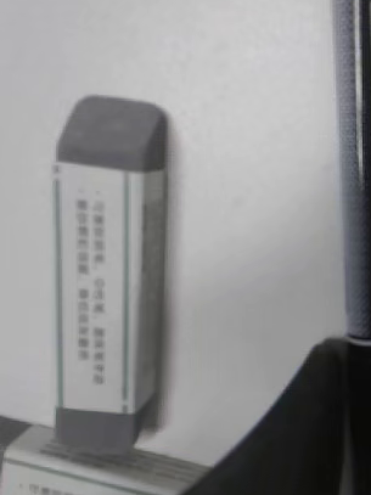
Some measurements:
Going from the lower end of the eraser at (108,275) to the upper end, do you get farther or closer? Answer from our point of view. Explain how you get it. Ends: upper (109,97); lower (106,454)
Axis, lower to upper (right, down, forward): x=0.04, y=-0.98, z=-0.20
Result: Closer.
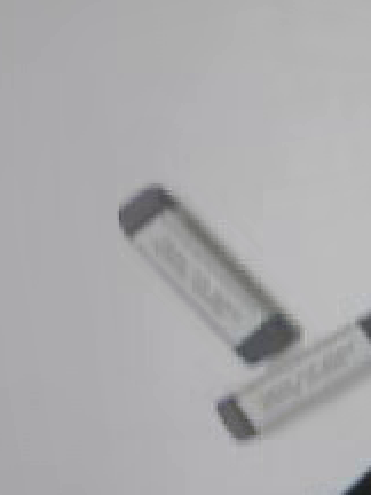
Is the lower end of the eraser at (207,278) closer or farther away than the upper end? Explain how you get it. Ends: lower (277,355); upper (132,197)
Axis, upper to lower (right, down, forward): x=0.62, y=0.76, z=-0.21
Result: Closer.
